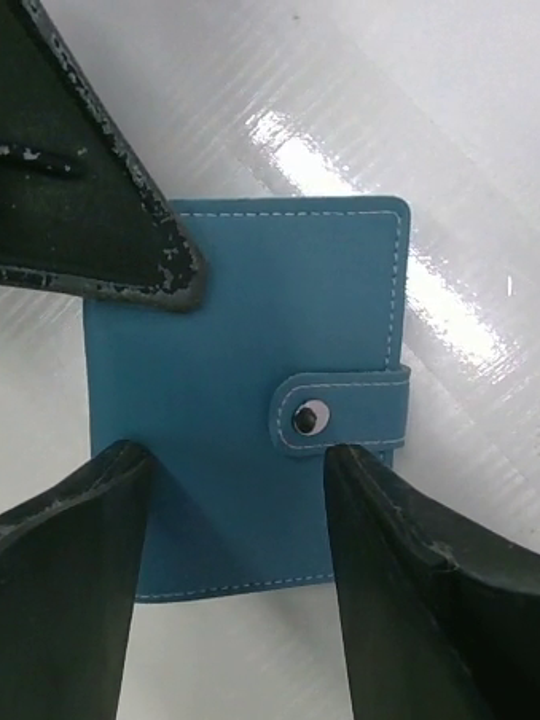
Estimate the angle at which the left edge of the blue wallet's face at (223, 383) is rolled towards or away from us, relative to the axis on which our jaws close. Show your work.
Normal (right, down, forward): [0.19, 0.16, -0.97]
Line between the fingertips: [1.00, 0.01, 0.04]
Result: 9° towards us
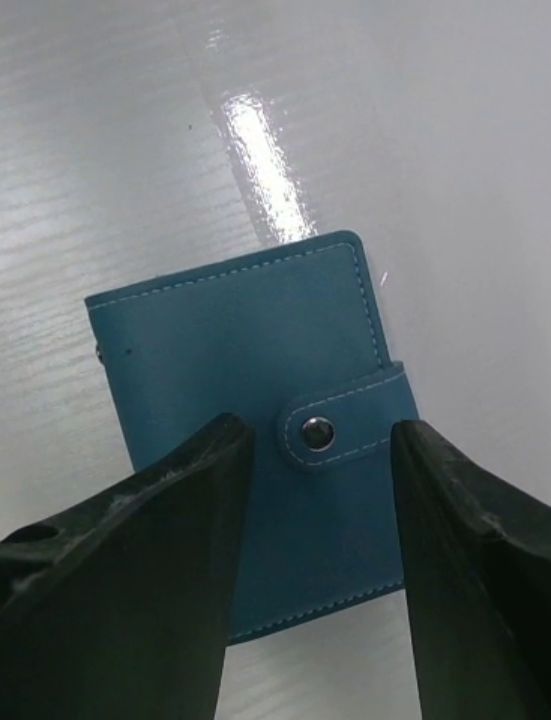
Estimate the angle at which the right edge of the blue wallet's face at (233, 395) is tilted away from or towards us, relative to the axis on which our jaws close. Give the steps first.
Normal (right, down, forward): [0.05, 0.05, -1.00]
Line between the fingertips: [1.00, 0.01, -0.09]
Result: 8° away from us
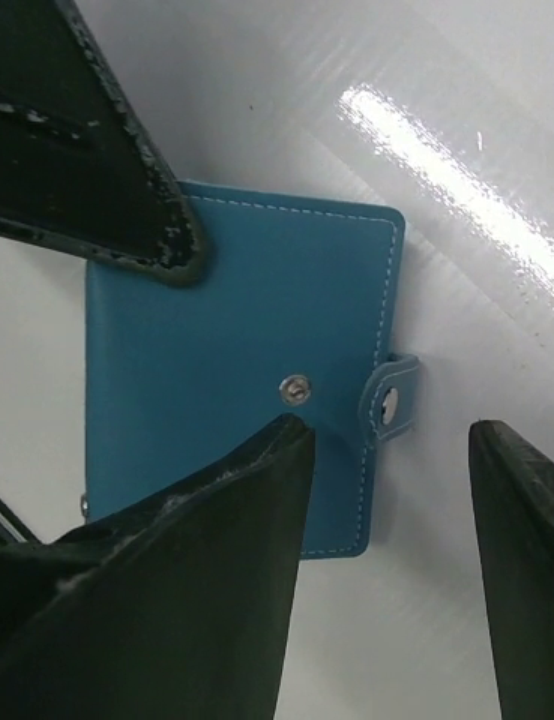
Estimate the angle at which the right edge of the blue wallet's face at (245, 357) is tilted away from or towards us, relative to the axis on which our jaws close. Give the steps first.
Normal (right, down, forward): [0.10, 0.22, -0.97]
Line between the fingertips: [0.98, 0.01, -0.20]
Result: 17° away from us
